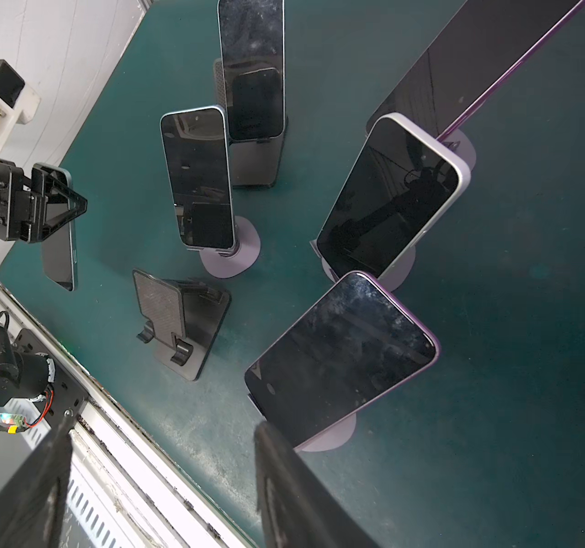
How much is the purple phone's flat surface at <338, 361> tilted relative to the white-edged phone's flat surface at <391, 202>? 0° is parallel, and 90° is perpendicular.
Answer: 34°
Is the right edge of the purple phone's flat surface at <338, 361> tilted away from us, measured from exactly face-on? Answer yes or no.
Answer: no
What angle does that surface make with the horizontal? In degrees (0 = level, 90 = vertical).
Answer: 30°
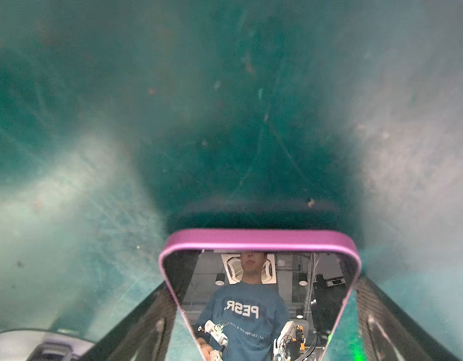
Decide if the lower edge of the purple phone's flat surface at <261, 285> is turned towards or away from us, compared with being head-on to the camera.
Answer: away
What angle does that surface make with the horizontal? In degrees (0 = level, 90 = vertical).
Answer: 2°
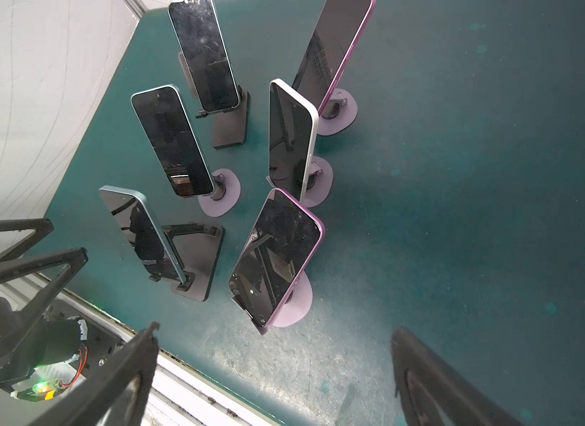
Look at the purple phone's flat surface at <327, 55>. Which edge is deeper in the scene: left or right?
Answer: left
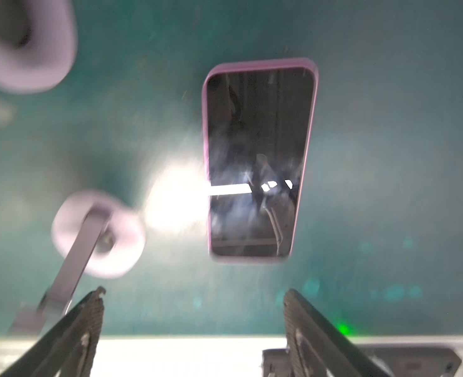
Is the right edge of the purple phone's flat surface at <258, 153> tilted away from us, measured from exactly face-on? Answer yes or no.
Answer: yes
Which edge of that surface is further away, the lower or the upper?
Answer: lower
